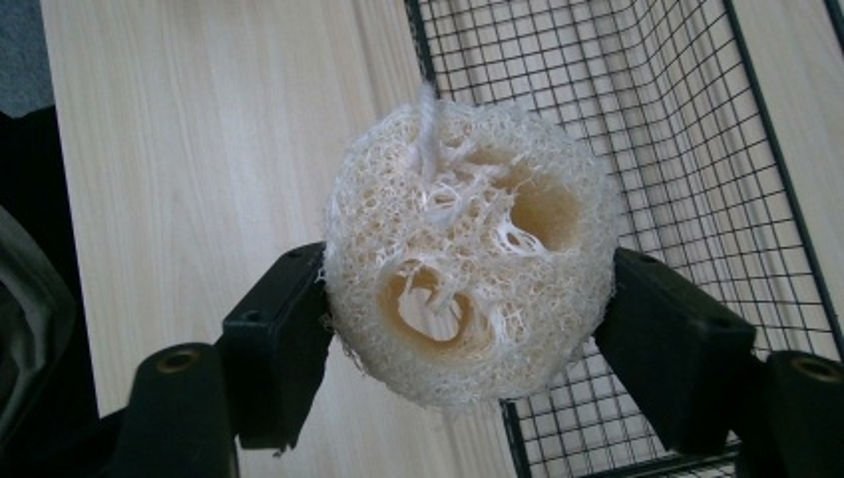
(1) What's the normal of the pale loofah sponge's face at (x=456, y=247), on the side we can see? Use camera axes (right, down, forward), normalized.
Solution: x=0.06, y=0.09, z=-0.99
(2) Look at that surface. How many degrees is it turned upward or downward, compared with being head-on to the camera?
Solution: 7 deg down
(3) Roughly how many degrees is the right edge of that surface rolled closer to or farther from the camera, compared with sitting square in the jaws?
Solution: 3 deg farther
